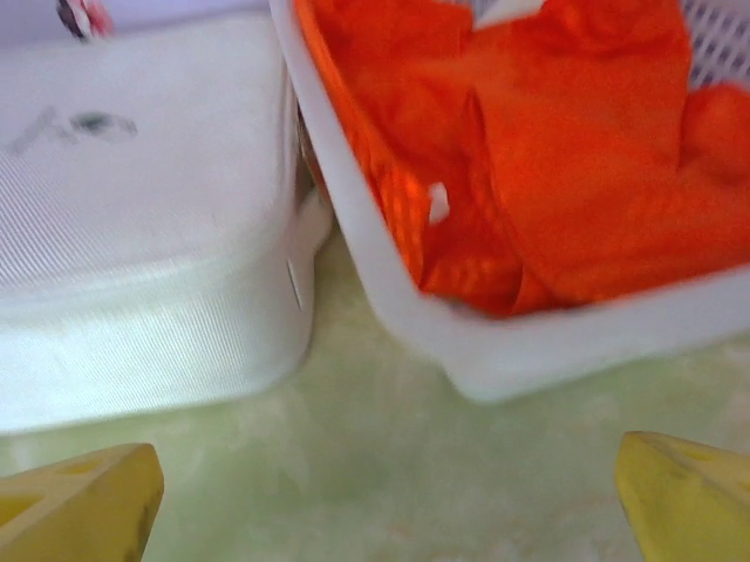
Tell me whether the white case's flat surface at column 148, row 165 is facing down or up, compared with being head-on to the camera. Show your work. Normal (right, down, forward): [-0.08, -0.67, -0.74]
Result: Up
